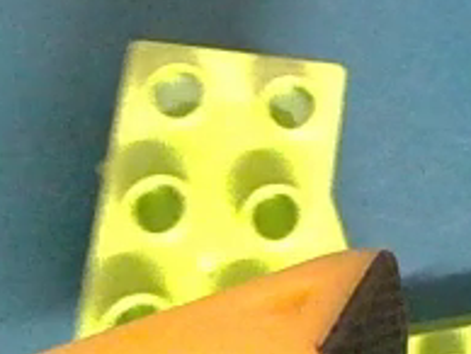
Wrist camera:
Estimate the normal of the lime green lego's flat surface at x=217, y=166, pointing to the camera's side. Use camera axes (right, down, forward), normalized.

(0.10, 0.03, -0.99)

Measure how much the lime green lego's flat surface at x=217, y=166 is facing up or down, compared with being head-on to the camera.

1° down

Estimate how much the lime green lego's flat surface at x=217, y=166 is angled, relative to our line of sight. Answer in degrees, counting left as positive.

-5

